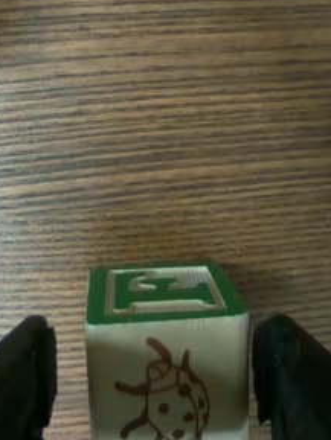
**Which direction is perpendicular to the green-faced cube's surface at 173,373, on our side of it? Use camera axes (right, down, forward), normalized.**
(0.11, 0.25, -0.96)

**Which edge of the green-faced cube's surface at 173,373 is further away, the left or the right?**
the right edge

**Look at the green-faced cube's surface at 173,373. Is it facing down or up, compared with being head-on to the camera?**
down

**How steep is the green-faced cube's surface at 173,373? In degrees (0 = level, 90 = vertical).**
1°

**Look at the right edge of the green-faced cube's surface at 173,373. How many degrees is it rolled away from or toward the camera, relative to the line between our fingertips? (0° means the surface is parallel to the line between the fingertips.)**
away from the camera by 6°

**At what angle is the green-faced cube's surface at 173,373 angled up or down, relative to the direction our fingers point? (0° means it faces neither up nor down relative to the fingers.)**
up by 18°

